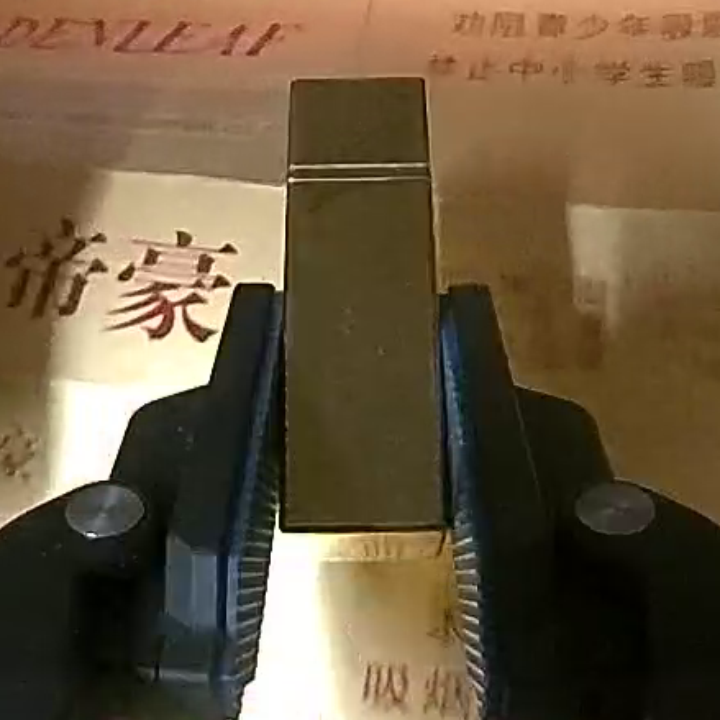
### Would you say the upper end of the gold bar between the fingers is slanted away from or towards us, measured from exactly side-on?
Away.

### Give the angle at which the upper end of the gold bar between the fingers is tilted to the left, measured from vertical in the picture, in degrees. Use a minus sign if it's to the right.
0

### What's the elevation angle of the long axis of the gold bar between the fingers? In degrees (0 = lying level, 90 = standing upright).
5 degrees.

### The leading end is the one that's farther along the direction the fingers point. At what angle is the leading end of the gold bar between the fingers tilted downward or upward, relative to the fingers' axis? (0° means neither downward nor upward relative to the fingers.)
38 degrees up.

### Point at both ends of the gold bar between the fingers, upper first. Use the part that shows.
(362, 79) and (359, 532)

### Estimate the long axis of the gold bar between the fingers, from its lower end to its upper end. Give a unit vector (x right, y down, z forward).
(0.01, -0.94, 0.34)

